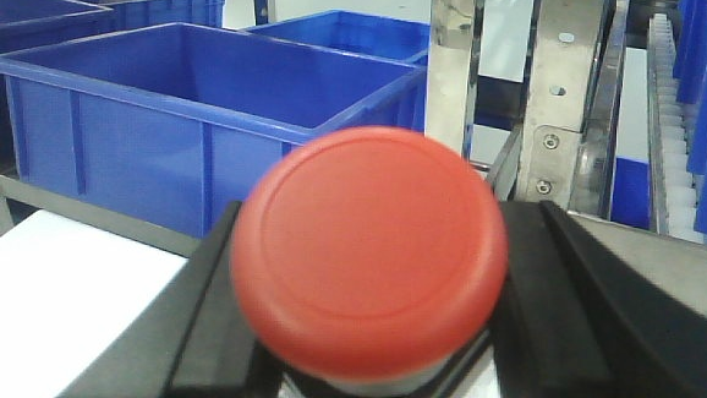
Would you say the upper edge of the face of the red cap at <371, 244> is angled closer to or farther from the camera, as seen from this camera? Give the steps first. Normal (right, down, forward): [-0.01, -0.60, -0.80]
Result: Farther from the camera
